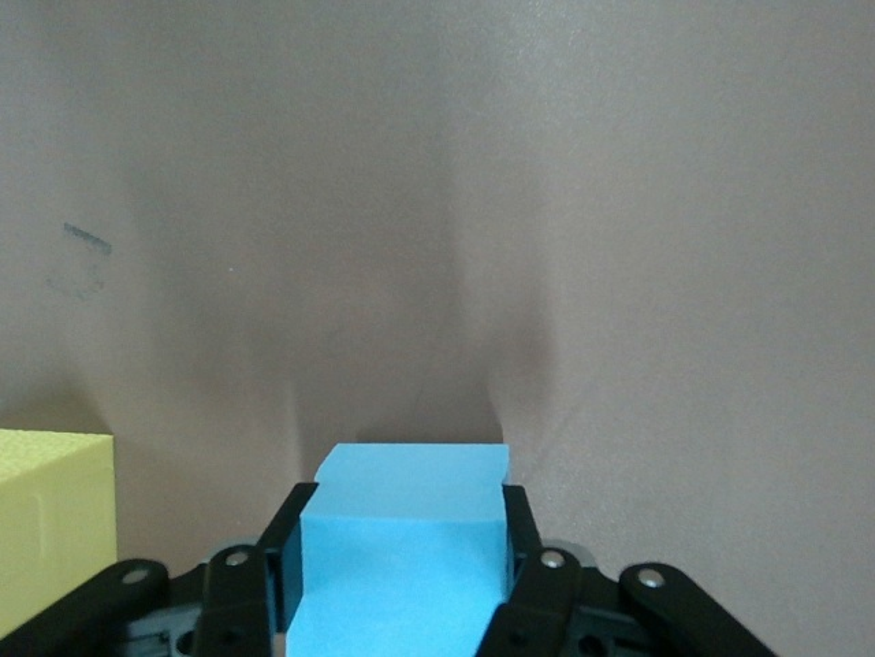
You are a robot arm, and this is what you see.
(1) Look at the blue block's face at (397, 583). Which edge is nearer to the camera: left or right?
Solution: Right.
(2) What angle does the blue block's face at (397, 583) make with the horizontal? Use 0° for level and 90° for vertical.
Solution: 4 degrees.
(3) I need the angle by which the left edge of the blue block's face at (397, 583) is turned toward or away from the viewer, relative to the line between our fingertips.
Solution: Away by 5 degrees.
